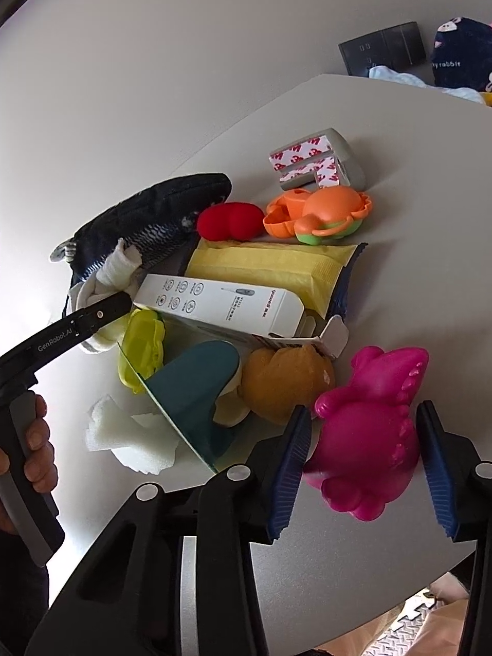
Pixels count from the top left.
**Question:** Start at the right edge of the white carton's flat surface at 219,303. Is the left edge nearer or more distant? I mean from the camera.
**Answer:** More distant

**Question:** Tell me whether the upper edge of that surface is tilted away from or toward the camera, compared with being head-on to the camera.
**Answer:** Away

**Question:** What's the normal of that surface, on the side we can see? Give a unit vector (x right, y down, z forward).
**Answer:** [-0.56, -0.38, -0.73]

